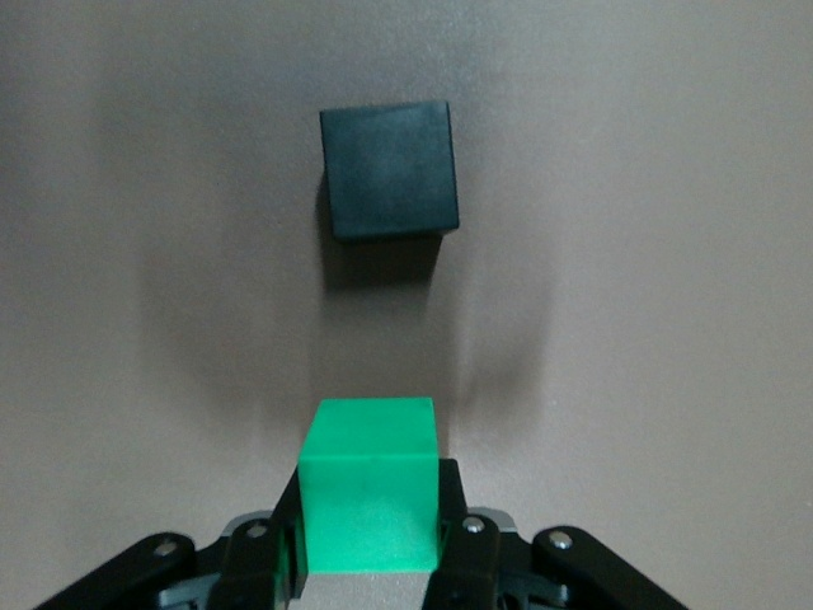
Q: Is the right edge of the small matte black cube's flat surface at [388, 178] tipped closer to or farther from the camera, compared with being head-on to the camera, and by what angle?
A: 1 deg farther from the camera.
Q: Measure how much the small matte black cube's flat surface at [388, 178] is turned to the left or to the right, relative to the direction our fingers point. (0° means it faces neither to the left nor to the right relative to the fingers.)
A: 3 deg to the right.
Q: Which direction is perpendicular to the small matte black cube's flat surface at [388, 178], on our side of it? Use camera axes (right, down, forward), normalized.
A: [0.05, 0.10, -0.99]
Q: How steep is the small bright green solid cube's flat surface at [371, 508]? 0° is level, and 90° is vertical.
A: 5 deg.
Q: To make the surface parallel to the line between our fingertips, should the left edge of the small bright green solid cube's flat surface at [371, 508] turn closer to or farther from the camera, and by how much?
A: Turn it 1 deg closer to the camera.
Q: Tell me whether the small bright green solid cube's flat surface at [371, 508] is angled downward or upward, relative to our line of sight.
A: Downward.
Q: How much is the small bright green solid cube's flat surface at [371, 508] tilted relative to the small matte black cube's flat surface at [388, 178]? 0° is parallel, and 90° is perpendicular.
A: 3 deg.
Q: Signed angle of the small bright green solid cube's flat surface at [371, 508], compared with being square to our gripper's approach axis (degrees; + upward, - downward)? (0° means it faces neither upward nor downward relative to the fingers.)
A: 0
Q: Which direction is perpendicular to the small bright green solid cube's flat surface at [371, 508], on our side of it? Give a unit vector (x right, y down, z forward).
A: [-0.01, 0.12, -0.99]
